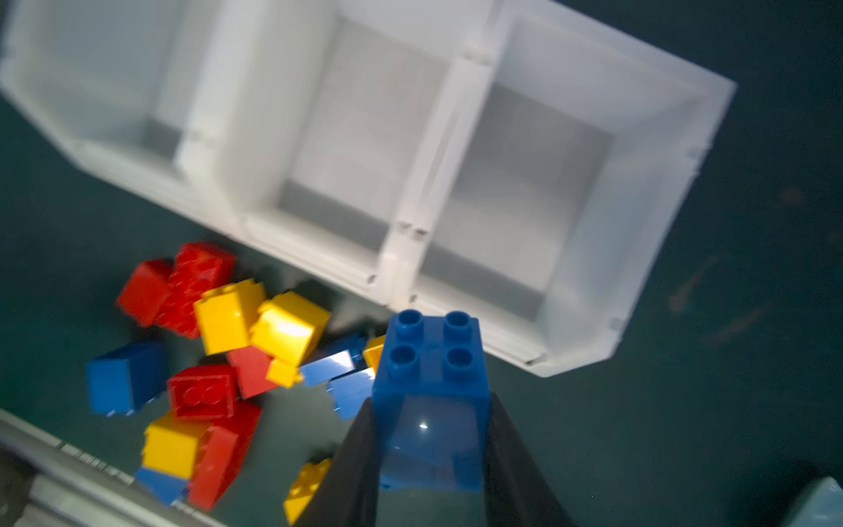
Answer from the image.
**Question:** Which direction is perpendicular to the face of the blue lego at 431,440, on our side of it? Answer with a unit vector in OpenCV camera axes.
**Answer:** x=-0.05, y=0.30, z=-0.95

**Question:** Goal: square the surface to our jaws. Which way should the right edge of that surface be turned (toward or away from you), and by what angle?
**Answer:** Turn it 3° away from me.

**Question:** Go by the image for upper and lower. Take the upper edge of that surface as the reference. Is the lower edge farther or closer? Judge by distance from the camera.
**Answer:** Farther.

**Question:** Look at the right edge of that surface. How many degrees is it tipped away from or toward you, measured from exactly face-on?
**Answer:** 2° toward.

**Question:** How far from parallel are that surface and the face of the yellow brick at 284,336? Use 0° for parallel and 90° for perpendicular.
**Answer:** 12°.

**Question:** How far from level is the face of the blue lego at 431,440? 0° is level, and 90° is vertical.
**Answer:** 9°.

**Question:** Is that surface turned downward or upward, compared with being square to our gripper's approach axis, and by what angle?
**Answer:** 12° up.

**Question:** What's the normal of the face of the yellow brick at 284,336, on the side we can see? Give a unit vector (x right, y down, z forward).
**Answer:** x=-0.05, y=0.10, z=-0.99

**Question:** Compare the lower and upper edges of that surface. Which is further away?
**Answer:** Lower.

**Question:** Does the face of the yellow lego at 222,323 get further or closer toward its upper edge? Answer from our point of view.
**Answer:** Closer.

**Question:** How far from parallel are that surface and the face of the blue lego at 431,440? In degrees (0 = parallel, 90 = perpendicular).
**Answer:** 10°.

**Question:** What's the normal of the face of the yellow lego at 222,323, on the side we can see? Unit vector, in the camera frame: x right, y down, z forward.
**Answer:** x=-0.03, y=0.13, z=-0.99

